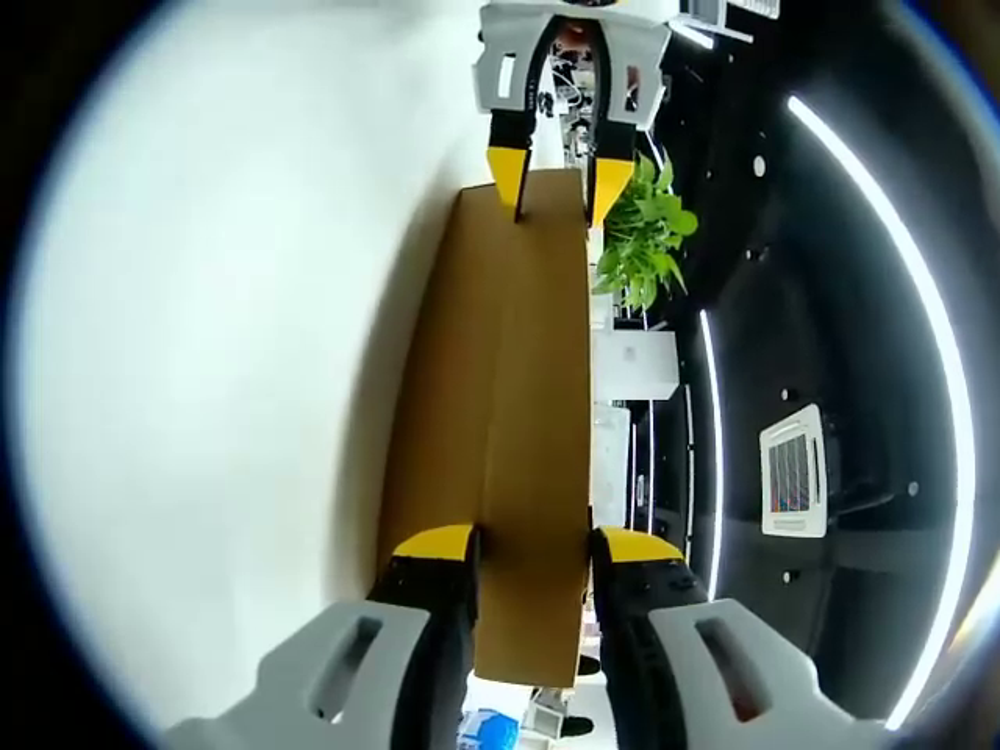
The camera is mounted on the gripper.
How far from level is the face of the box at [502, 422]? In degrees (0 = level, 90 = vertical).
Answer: 88°
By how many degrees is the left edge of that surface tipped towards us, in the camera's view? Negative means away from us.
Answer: -17
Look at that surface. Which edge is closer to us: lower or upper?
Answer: lower
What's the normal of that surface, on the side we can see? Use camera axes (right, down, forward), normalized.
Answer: [-0.28, -0.41, -0.87]
